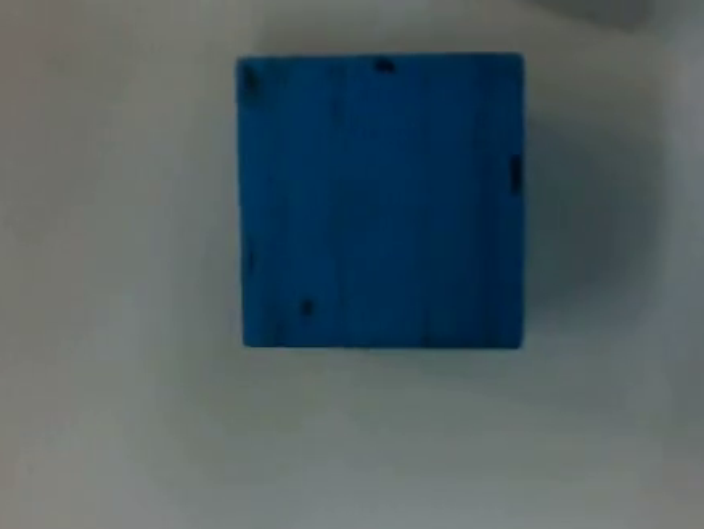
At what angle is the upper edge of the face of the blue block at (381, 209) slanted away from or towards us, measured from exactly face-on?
8 degrees away from us
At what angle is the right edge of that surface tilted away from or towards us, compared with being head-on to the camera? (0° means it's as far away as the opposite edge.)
5 degrees towards us
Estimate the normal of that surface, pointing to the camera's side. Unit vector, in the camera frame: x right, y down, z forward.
(-0.12, -0.08, -0.99)
